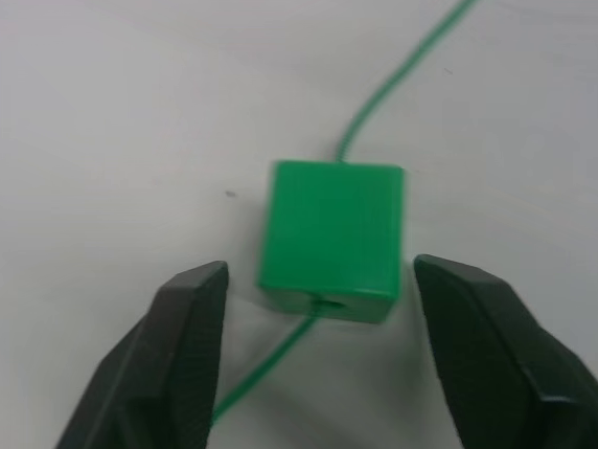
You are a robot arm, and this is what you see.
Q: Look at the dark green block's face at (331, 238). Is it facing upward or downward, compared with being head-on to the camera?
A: Up.
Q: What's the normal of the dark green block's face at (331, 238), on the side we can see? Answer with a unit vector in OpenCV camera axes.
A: x=-0.10, y=-0.27, z=-0.96
